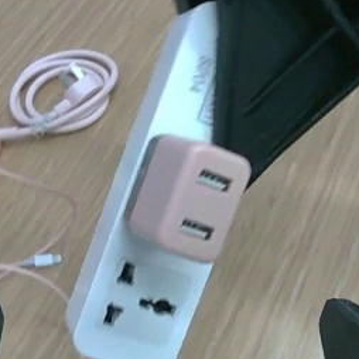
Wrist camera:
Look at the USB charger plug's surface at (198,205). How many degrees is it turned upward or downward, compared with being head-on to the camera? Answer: 7° downward
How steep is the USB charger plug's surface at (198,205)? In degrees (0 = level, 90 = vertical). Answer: 45°
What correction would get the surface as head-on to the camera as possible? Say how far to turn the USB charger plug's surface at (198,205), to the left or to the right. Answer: turn it 15° to the left
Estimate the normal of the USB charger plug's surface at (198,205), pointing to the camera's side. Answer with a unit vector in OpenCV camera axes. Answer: x=0.23, y=0.08, z=-0.97
